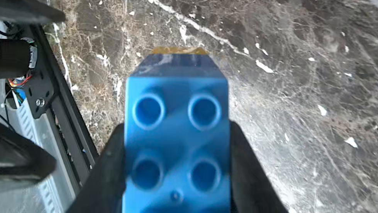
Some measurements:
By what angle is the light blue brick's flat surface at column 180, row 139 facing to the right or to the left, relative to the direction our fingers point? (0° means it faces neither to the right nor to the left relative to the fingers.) to the left by 1 degree
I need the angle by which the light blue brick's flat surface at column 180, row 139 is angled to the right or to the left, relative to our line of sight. to the right by 1 degree
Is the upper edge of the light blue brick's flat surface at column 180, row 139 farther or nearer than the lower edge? nearer
